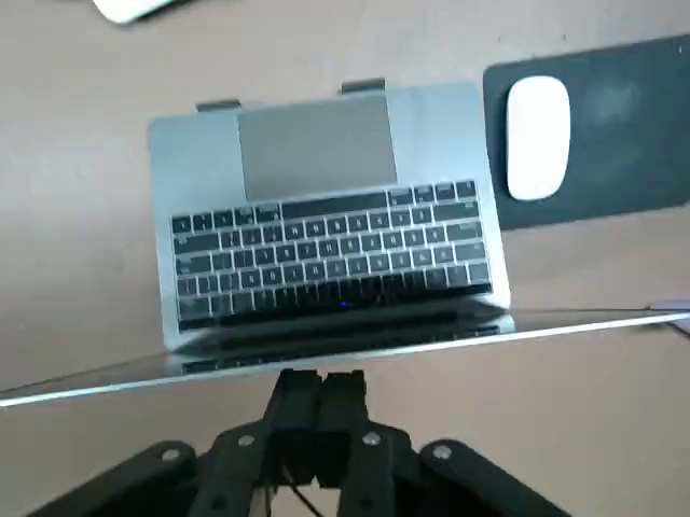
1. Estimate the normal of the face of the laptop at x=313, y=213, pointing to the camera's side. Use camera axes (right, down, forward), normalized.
[-0.02, -0.05, -1.00]
